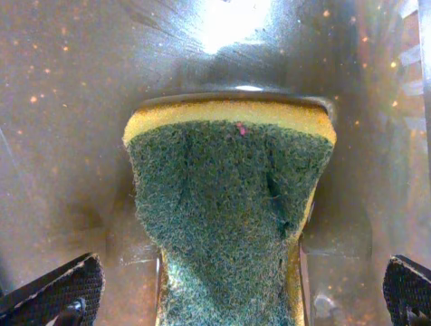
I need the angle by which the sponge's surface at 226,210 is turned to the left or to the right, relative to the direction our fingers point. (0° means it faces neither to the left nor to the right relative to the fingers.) To the left by 2 degrees.
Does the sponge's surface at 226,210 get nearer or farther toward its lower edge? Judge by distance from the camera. Farther.
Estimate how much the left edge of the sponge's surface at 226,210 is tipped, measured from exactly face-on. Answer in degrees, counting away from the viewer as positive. 6
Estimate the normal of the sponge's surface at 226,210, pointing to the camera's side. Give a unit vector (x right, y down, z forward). [-0.13, 0.25, -0.96]
